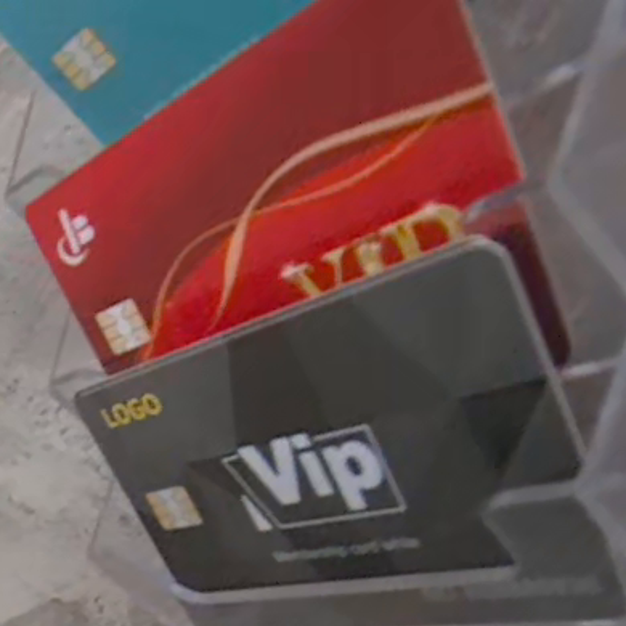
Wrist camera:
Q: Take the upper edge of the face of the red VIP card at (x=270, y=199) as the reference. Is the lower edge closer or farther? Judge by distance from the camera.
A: Farther.
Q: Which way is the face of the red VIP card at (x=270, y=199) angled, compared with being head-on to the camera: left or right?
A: Left.
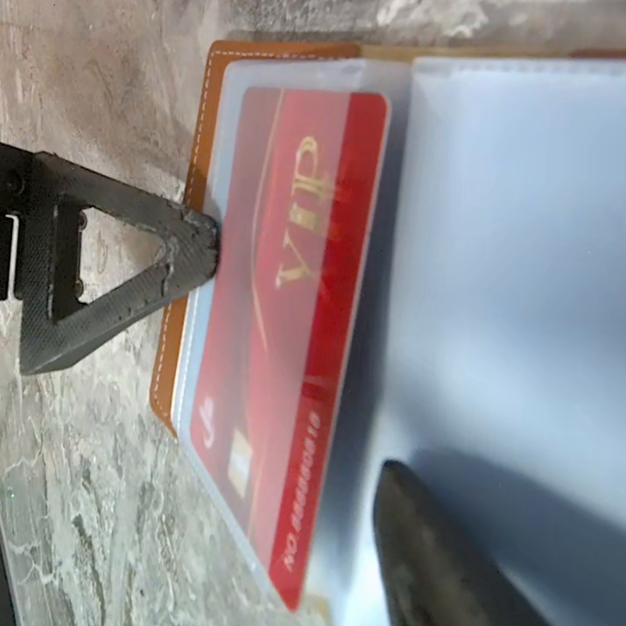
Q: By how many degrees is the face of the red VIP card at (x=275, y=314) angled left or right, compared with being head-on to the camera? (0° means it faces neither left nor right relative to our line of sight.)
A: Left by 59 degrees.
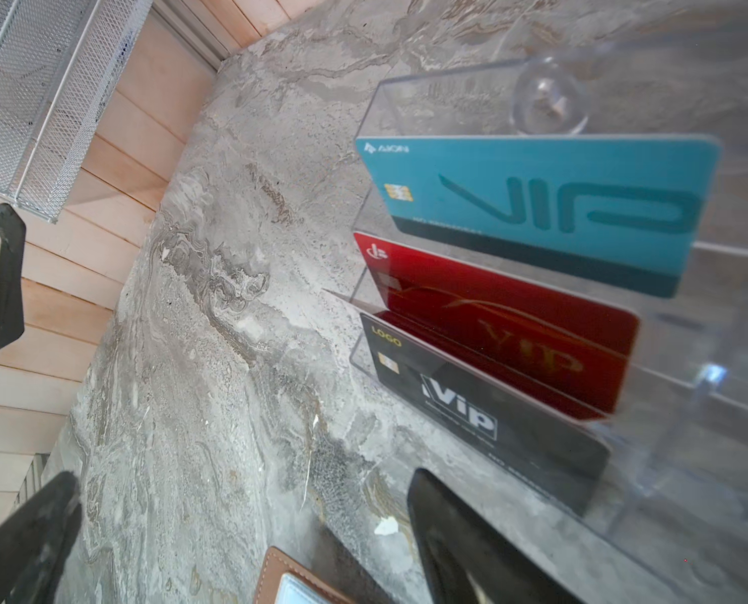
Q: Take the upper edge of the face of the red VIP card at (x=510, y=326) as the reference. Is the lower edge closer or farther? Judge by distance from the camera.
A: Farther.
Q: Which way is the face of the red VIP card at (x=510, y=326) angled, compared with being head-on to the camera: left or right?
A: Left.
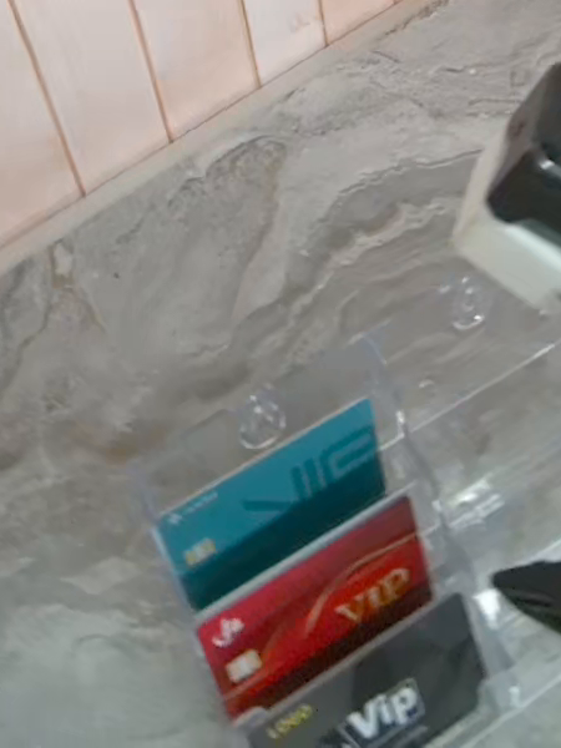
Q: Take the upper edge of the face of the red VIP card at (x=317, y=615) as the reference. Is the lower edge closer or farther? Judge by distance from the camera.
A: Farther.
